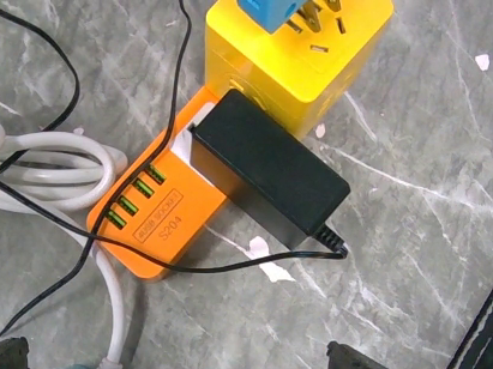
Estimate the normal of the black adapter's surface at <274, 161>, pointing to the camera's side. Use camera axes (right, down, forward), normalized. [0.09, -0.22, -0.97]
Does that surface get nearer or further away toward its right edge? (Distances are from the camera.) Further away
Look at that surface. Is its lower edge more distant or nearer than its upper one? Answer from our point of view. Nearer
